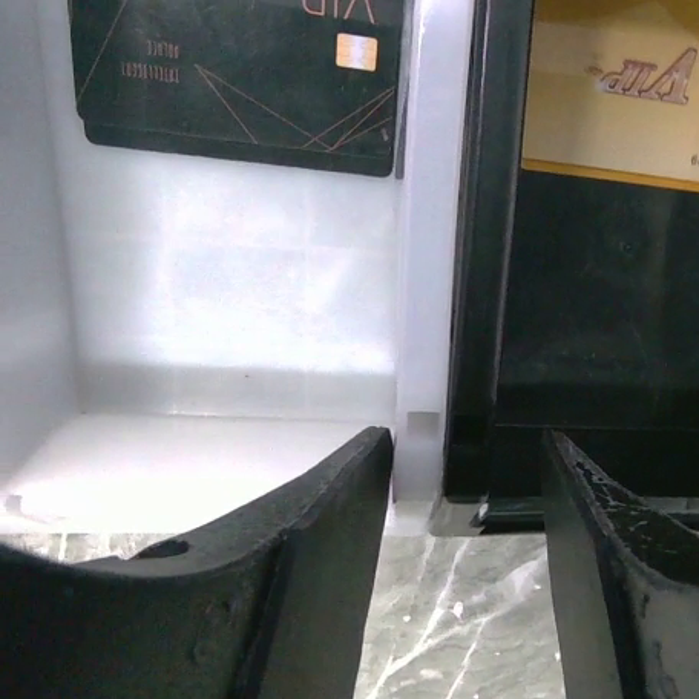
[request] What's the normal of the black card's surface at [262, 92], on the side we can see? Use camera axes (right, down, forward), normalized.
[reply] [-0.10, 0.26, -0.96]
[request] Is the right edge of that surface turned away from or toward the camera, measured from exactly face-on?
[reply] toward
